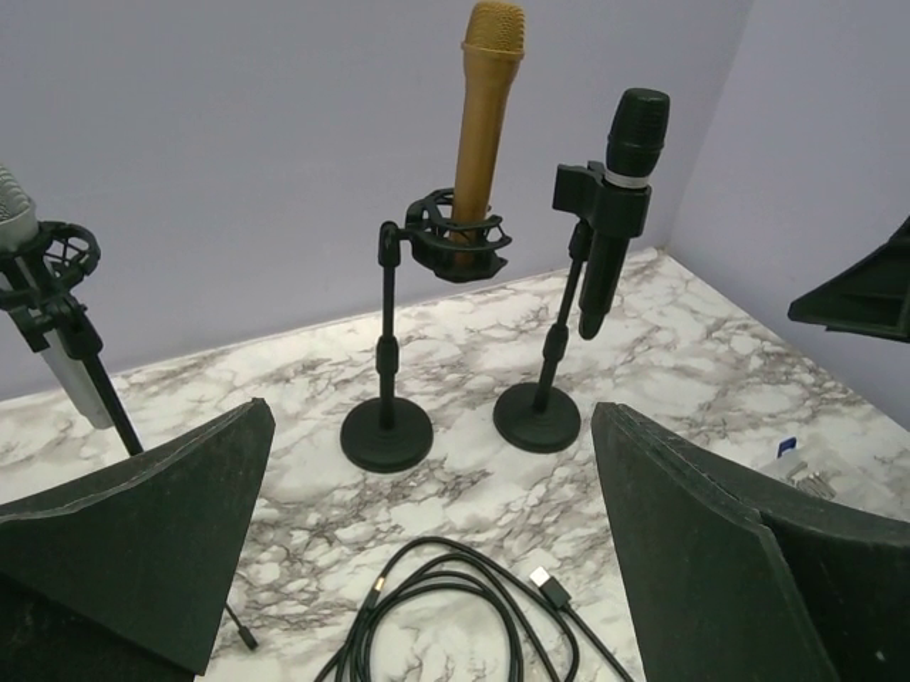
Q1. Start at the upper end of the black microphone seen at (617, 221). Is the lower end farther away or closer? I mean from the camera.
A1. Farther away.

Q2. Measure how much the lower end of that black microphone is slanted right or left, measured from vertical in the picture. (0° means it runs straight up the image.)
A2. 15° left.

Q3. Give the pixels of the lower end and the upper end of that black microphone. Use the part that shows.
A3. (585, 339) and (652, 89)

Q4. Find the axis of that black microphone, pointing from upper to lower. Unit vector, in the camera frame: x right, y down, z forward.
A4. x=-0.06, y=0.77, z=0.64

